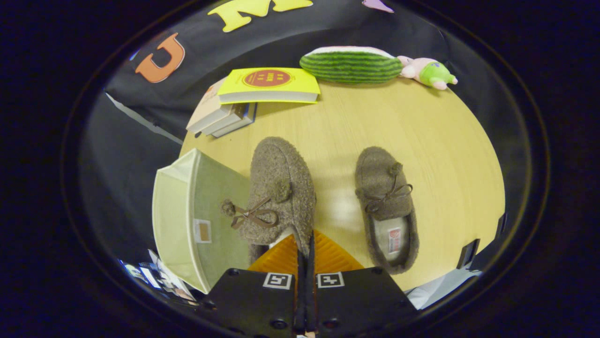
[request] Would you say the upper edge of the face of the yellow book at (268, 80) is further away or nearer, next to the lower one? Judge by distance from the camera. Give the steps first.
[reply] Normal (right, down, forward): [0.16, -0.39, -0.91]
Result: further away
